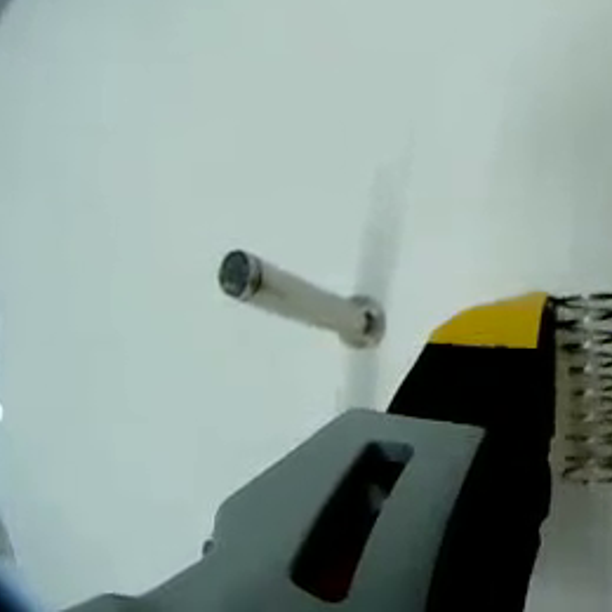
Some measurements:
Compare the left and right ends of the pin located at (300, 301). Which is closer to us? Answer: left
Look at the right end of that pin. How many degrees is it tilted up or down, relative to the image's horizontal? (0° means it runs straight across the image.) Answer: 21° down
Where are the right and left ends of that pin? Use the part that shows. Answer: (385, 329) and (219, 266)
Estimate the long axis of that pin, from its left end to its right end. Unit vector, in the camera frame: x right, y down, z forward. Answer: [0.58, 0.18, 0.80]
